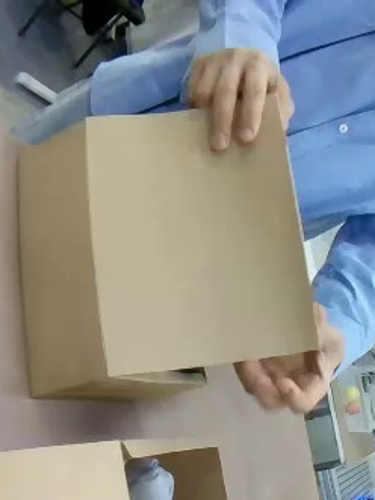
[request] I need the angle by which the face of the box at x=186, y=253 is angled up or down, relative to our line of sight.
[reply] up by 10 deg
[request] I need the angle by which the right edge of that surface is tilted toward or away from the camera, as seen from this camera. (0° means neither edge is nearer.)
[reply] away from the camera by 4 deg
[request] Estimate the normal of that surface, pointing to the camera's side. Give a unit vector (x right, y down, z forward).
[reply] [0.06, -0.18, -0.98]
